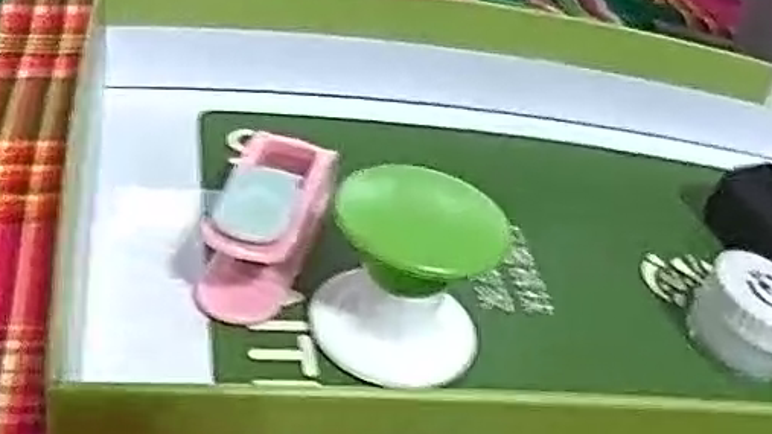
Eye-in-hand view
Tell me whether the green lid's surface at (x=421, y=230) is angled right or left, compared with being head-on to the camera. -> right
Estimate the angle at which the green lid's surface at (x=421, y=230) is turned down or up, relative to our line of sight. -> 51 deg up
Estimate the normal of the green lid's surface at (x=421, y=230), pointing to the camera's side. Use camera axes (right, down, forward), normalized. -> x=0.23, y=-0.76, z=-0.61
